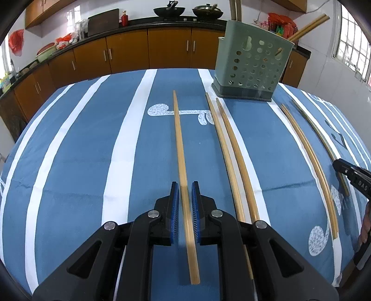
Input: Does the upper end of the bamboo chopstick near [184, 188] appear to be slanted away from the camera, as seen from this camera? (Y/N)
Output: Y
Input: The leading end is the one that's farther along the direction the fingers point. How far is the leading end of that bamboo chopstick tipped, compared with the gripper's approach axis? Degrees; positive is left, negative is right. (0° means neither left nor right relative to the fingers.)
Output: 7
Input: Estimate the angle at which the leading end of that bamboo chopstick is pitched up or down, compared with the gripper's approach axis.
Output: 36° up.
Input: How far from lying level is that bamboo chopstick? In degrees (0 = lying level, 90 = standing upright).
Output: 0°.
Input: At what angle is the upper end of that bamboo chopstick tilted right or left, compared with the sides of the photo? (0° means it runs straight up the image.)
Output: 6° left.
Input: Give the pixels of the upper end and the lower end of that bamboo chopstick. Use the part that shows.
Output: [174, 90] and [195, 284]
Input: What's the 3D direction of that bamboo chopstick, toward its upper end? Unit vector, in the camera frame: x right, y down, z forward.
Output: [-0.10, -0.78, 0.61]
